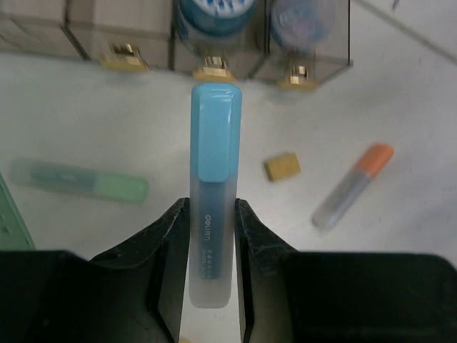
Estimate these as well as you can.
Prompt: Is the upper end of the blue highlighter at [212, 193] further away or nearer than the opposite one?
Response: nearer

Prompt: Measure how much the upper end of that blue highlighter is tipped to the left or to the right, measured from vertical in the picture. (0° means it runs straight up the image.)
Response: 1° to the right

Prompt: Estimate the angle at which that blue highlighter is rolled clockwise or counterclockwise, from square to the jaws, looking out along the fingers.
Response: 2° clockwise

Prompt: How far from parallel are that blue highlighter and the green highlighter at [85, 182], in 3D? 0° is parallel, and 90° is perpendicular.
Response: 81°

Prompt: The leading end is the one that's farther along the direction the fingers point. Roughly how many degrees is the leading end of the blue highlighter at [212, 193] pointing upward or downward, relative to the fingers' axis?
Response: 52° upward

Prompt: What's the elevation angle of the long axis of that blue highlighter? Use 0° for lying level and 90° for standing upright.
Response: 14°

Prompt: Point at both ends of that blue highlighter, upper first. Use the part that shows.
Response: [215, 83] and [210, 308]

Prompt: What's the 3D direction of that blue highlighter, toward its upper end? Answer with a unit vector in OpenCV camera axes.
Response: x=0.04, y=-0.98, z=-0.21

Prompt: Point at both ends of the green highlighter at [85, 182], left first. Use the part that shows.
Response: [10, 168] and [148, 193]

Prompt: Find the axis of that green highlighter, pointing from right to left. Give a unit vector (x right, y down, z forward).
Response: x=-0.98, y=-0.18, z=-0.09

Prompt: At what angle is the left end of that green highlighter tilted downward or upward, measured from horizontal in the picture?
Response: 10° upward

